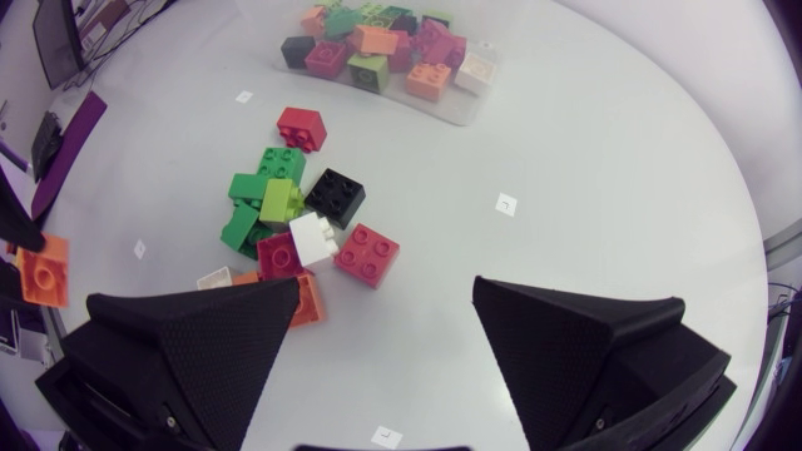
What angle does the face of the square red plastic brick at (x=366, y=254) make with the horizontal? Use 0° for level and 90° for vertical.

3°

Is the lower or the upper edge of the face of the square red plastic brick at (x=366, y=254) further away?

upper

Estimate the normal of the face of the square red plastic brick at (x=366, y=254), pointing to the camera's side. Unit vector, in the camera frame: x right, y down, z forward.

(0.05, -0.30, -0.95)

